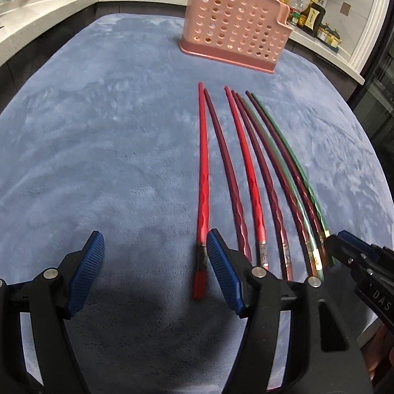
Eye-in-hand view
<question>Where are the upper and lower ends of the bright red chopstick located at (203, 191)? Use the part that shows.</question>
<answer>(200, 82) and (197, 299)</answer>
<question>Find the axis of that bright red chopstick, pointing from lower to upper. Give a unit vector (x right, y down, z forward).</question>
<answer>x=0.03, y=-0.90, z=0.44</answer>
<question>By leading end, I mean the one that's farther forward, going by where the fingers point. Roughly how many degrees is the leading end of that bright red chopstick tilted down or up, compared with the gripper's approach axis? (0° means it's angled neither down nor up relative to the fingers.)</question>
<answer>Up by 44 degrees.</answer>
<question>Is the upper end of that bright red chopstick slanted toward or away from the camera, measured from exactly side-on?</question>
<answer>Away.</answer>
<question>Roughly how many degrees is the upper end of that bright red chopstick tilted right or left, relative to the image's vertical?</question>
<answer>Right by 1 degree.</answer>
